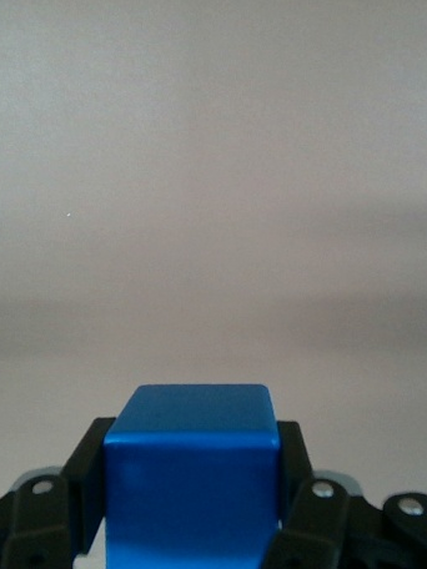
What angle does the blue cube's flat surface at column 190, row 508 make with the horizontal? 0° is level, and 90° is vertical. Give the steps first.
Normal (right, down, forward): [-0.04, 0.05, -1.00]
Up: [-0.04, 0.30, -0.95]
Result: 14 deg
